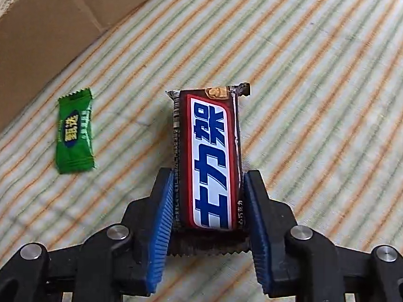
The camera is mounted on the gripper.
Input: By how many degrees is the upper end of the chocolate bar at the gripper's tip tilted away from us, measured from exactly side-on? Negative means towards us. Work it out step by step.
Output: Ends: upper 207,83; lower 211,254
Axis, lower to upper (right, down, forward): [-0.01, -0.96, 0.28]
Result: 14
